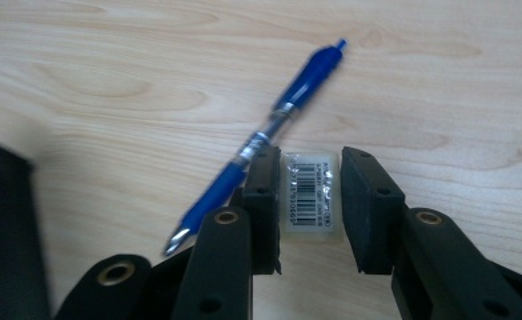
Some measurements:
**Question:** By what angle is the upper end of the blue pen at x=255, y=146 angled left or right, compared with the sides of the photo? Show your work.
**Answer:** Ends: upper x=342, y=39; lower x=166, y=255
Result: Right by 39 deg

